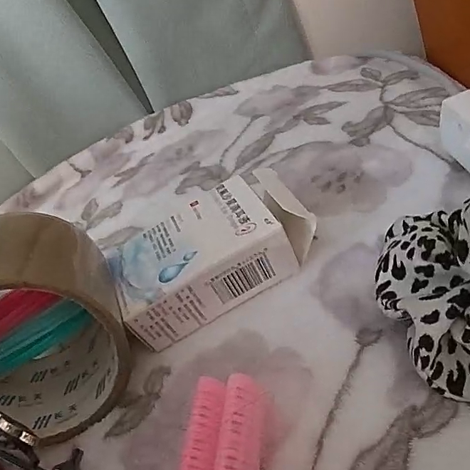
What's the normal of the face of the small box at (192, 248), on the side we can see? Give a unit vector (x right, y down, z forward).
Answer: (-0.37, -0.66, -0.65)
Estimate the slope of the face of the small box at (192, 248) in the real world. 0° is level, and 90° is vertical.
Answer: 4°
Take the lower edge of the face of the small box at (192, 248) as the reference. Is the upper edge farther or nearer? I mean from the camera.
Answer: farther
